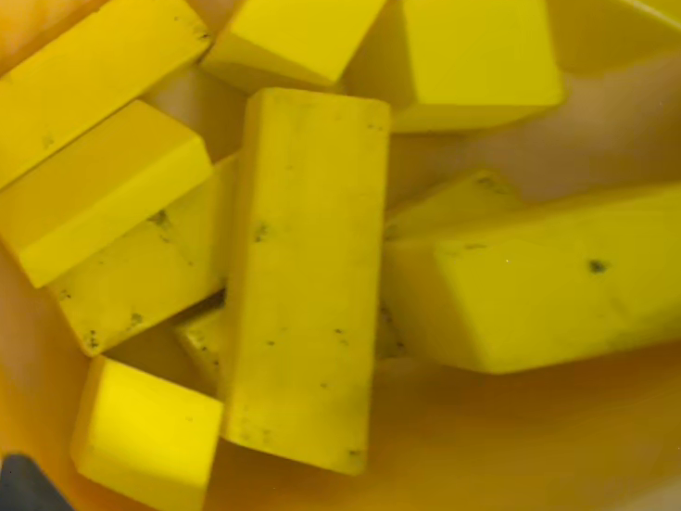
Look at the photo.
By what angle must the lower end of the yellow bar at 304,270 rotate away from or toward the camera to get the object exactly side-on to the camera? Turn it away from the camera by 6 degrees
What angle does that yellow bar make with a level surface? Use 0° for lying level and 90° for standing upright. 2 degrees
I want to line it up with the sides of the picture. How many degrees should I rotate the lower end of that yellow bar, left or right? Turn it right by 4 degrees
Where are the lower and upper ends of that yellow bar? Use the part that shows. 291,459 and 317,88
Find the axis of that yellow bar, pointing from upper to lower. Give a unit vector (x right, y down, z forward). (-0.10, 0.99, -0.12)
